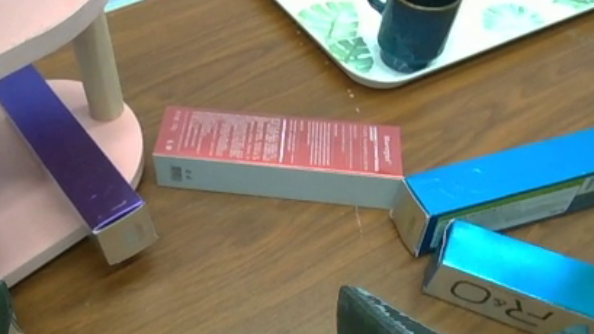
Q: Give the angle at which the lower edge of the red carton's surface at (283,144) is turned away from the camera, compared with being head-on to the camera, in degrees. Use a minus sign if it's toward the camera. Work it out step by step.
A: Normal (right, down, forward): x=0.09, y=-0.63, z=-0.77
Result: -42
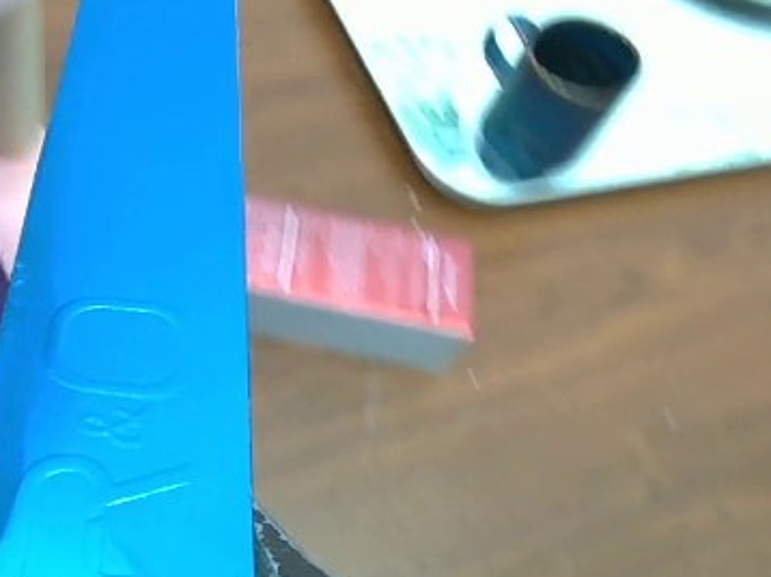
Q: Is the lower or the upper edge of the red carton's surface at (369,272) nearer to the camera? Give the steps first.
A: Normal (right, down, forward): x=0.31, y=-0.55, z=-0.77
Result: The lower edge
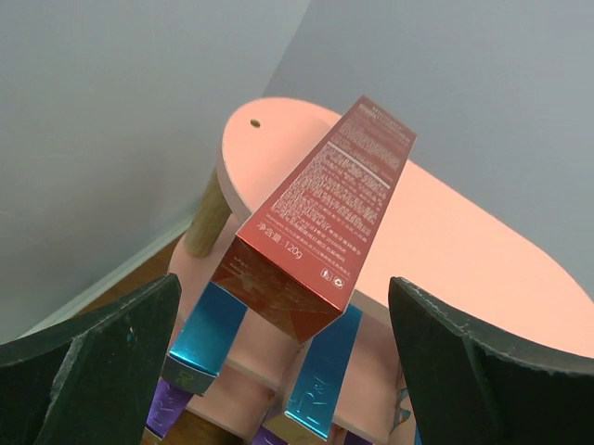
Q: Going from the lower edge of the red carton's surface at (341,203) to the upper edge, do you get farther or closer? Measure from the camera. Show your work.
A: Normal (right, down, forward): x=0.43, y=-0.59, z=-0.69
Result: Farther
